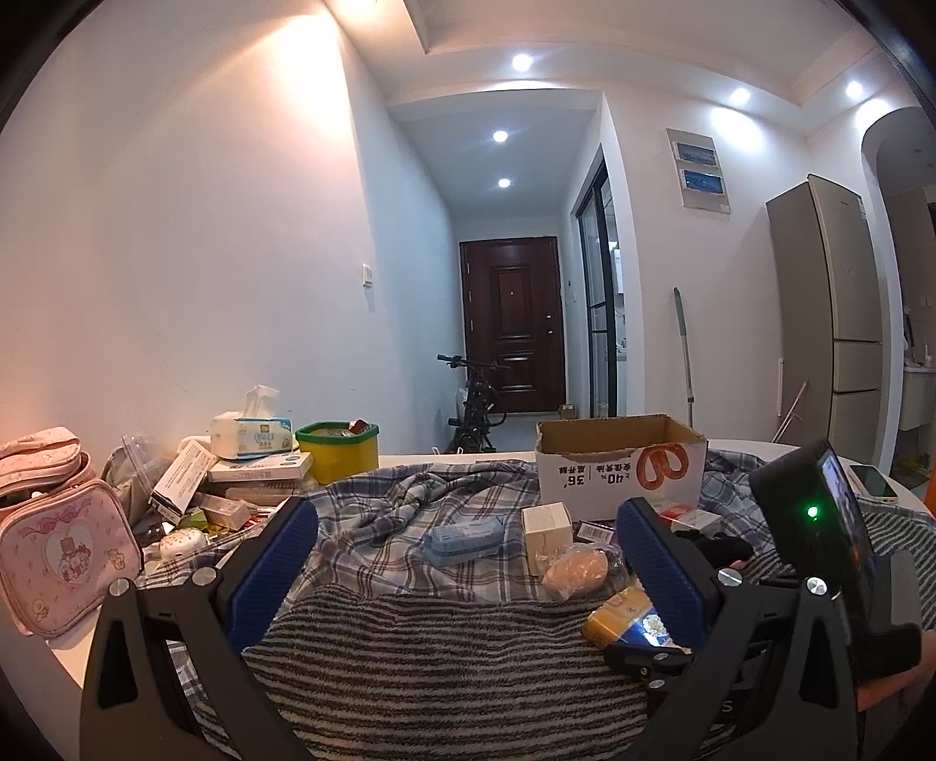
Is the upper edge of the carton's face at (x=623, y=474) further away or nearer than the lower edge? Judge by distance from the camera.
Nearer.
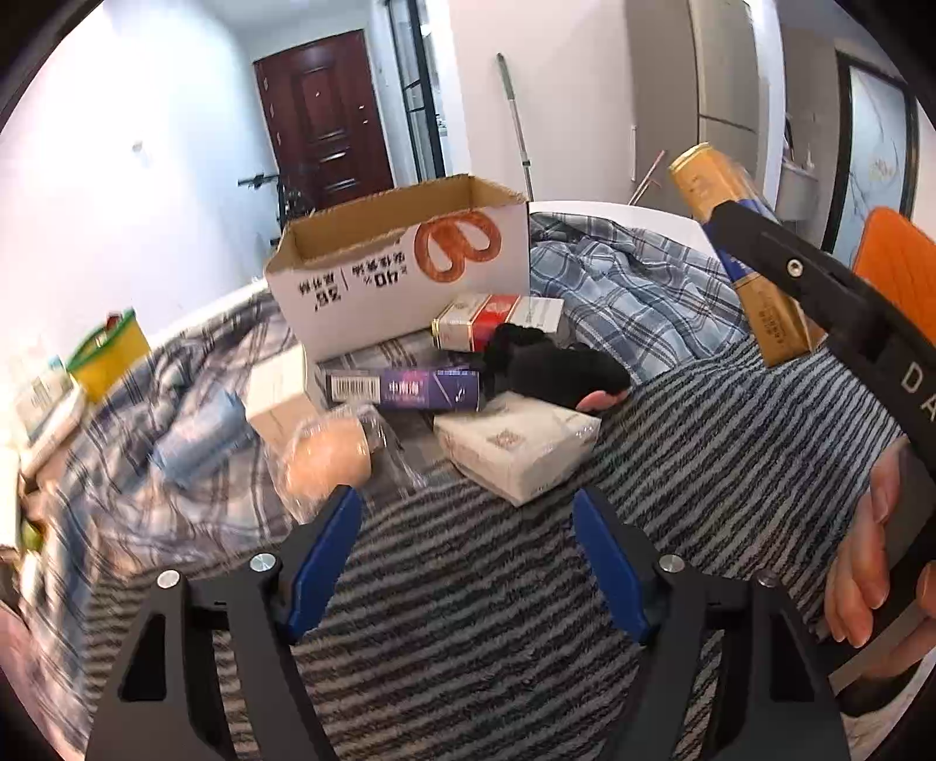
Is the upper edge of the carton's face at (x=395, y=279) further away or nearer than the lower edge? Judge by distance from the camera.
Nearer.
